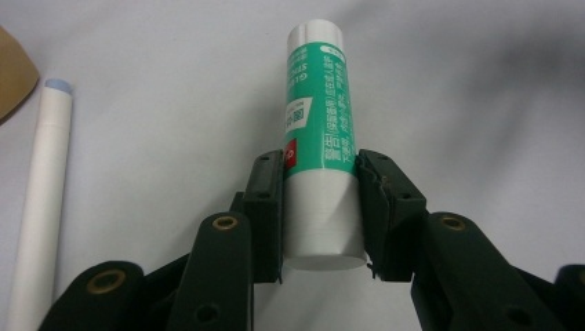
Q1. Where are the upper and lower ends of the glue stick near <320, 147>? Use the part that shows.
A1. <314, 20> and <326, 269>

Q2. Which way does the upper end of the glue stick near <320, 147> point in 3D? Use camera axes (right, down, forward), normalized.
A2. x=0.00, y=-0.90, z=0.44

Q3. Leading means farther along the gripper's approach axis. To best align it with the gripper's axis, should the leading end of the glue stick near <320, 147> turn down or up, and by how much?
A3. turn it down by 47°

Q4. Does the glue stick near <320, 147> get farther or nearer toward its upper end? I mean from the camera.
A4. farther

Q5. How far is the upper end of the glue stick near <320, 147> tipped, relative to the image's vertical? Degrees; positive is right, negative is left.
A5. -3

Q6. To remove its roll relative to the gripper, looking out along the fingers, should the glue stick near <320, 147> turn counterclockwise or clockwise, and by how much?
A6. 0°

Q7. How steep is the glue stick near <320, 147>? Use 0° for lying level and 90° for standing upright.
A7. 2°

